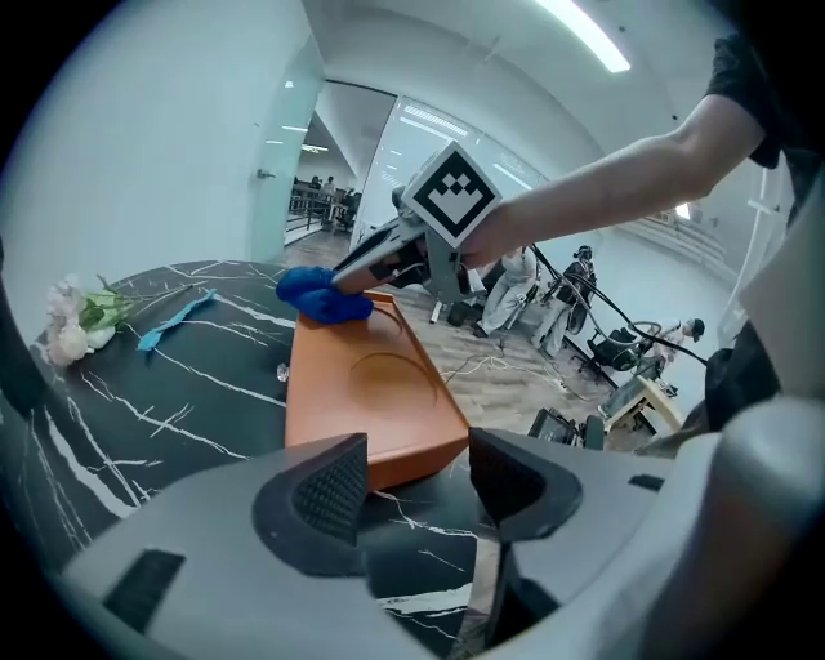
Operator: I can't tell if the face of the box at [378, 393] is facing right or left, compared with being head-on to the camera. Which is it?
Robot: right
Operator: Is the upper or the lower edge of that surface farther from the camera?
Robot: upper
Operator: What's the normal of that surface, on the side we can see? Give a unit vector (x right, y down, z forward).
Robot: (0.30, -0.81, -0.50)
